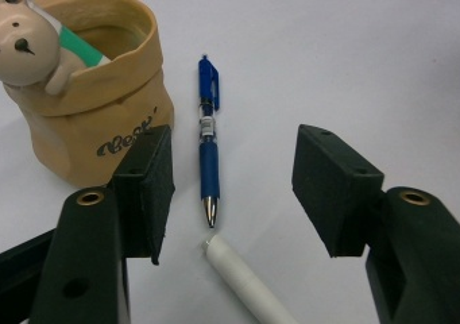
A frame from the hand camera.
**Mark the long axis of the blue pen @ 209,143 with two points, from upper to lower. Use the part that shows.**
208,55 and 210,227

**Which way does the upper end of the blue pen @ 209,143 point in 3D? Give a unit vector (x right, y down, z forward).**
[-0.05, -0.82, 0.58]

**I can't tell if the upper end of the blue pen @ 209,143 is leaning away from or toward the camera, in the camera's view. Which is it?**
Away from the camera.

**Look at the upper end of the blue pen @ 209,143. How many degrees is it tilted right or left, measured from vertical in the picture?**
Left by 1°.

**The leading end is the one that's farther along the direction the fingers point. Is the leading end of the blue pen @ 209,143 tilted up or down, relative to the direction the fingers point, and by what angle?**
Up by 37°.

